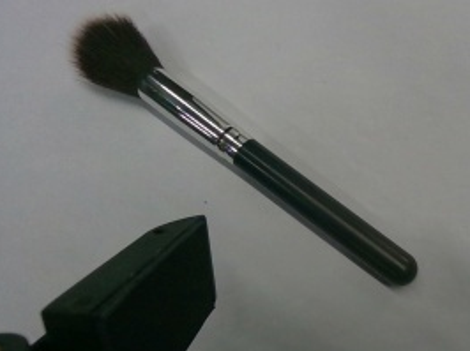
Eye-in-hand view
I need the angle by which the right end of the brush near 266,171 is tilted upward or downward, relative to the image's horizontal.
down by 37°
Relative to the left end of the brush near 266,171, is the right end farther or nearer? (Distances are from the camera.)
nearer
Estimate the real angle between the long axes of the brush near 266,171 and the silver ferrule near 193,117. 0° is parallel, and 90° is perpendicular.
1°
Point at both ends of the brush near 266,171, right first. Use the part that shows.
412,280 and 78,31
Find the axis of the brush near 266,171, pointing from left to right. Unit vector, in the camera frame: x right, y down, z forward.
[0.72, 0.56, -0.41]
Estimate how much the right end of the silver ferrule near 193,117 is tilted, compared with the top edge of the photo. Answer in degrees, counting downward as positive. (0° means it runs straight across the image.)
37
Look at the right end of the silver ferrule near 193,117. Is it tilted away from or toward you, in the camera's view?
toward
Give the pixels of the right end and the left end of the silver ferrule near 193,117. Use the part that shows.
238,151 and 143,79
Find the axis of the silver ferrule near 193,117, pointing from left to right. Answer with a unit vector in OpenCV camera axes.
[0.72, 0.57, -0.40]
